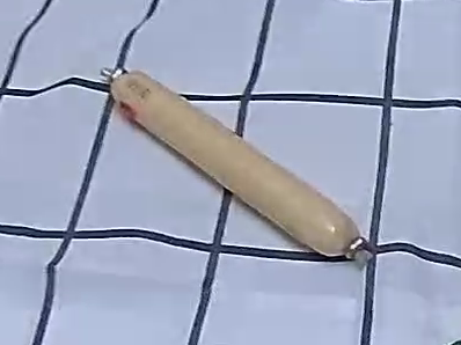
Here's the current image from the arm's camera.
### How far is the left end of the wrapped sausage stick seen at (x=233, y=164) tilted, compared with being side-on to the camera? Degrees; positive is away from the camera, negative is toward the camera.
31

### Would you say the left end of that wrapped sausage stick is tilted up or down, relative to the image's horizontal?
up

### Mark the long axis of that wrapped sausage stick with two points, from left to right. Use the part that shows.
(x=104, y=69) and (x=365, y=255)

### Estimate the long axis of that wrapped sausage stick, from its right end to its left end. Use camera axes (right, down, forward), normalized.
(-0.71, -0.50, 0.49)

